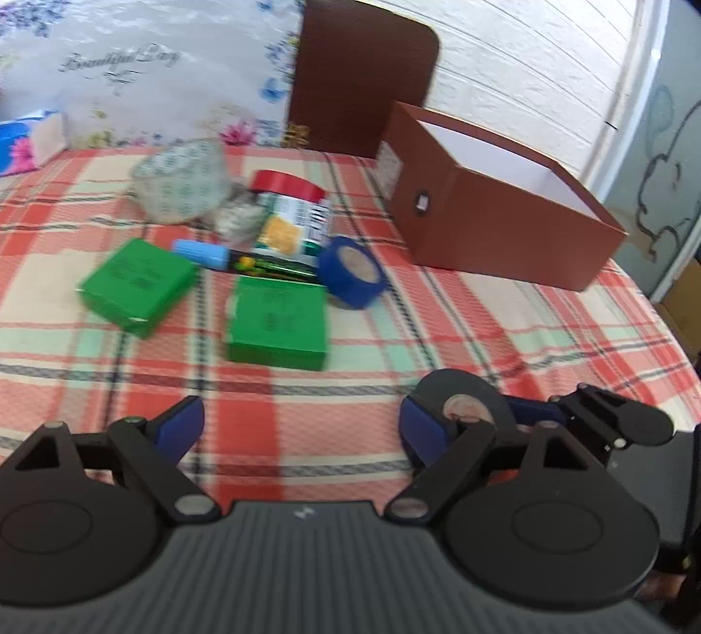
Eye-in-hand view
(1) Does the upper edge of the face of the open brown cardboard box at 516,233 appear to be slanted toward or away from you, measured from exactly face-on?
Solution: Toward
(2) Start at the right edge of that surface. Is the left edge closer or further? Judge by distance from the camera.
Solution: Closer
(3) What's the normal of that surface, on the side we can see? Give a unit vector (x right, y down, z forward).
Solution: x=0.14, y=0.79, z=-0.59
